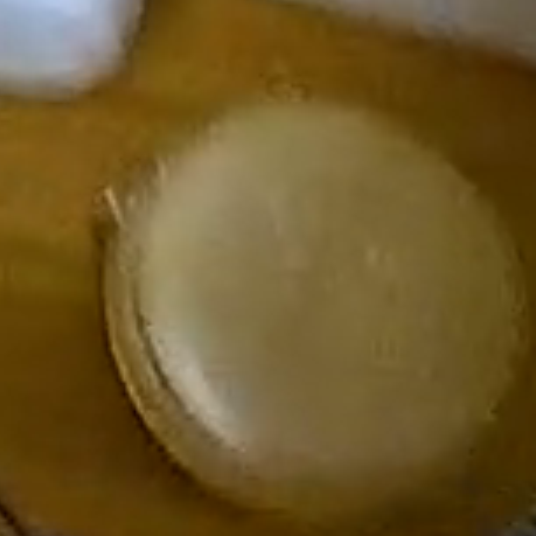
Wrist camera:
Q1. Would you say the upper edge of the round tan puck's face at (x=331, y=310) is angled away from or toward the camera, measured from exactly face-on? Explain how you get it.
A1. Normal (right, down, forward): (0.32, -0.36, -0.87)
Result: away

